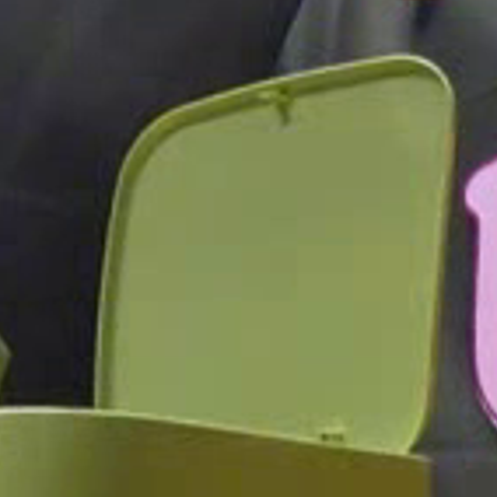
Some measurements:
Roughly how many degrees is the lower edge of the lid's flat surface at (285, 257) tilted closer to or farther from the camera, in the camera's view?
14 degrees closer to the camera
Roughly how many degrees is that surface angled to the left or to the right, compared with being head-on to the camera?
38 degrees to the left
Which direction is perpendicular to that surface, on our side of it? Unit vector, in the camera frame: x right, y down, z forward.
x=-0.63, y=-0.20, z=-0.75
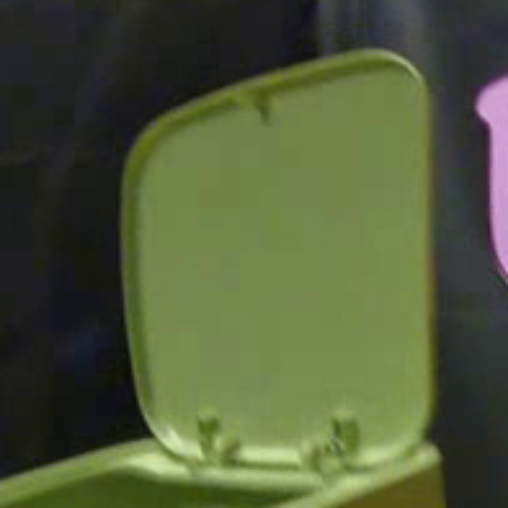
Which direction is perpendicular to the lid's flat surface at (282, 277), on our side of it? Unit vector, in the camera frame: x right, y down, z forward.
x=-0.70, y=0.04, z=-0.71
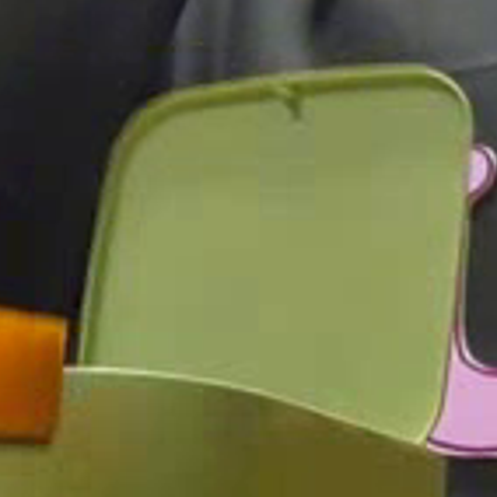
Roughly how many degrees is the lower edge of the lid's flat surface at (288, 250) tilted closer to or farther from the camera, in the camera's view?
14 degrees closer to the camera
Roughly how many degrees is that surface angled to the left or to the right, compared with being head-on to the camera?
27 degrees to the left
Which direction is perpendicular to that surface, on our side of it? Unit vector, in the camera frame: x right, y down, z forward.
x=-0.48, y=-0.22, z=-0.85
